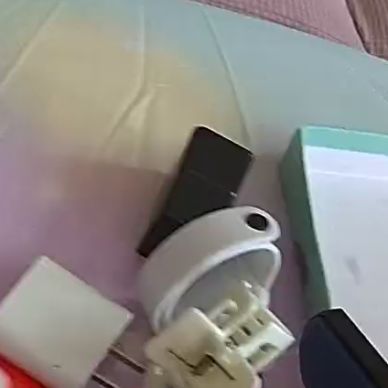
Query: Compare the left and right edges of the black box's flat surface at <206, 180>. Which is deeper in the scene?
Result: right
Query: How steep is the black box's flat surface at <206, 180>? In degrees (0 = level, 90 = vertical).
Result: 6°
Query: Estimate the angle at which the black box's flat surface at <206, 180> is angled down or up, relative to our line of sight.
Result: up by 33°
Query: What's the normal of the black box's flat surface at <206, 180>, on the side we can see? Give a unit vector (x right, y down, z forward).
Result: (0.29, -0.50, -0.81)
